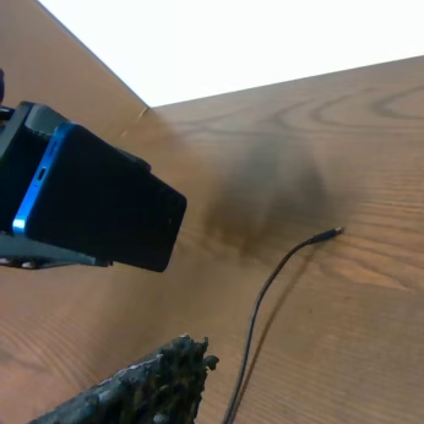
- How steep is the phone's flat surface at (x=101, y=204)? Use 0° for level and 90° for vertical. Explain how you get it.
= Normal (right, down, forward): x=0.87, y=0.15, z=-0.47
Up: x=-0.66, y=-0.59, z=-0.46
Result: 64 degrees.
